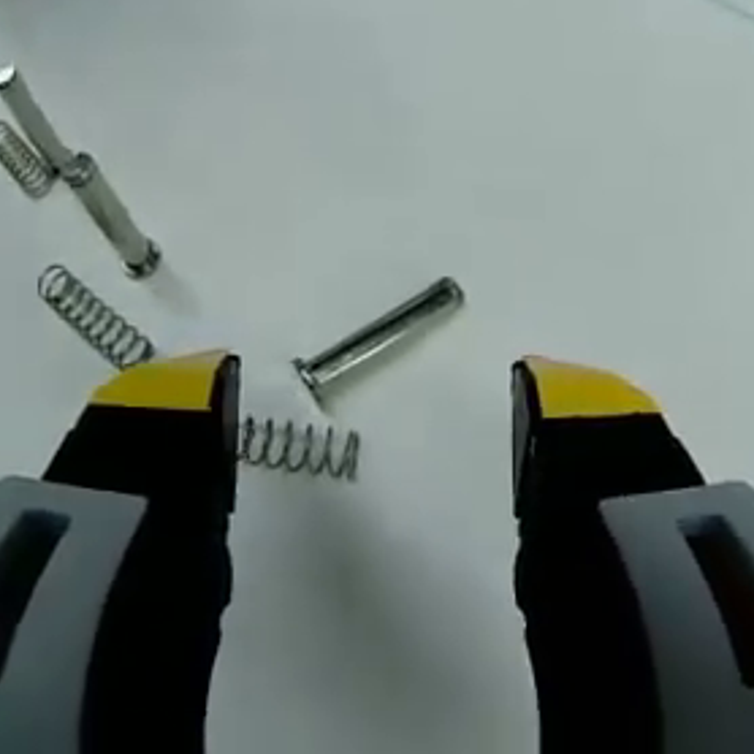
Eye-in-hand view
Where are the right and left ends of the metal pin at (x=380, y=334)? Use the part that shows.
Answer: (x=458, y=284) and (x=301, y=380)
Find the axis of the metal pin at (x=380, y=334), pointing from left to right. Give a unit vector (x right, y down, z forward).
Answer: (0.84, -0.53, 0.02)
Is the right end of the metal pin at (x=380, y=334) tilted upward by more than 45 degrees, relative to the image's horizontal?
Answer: no
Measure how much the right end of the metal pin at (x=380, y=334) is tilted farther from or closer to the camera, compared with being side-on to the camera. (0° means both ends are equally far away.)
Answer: 4 degrees farther
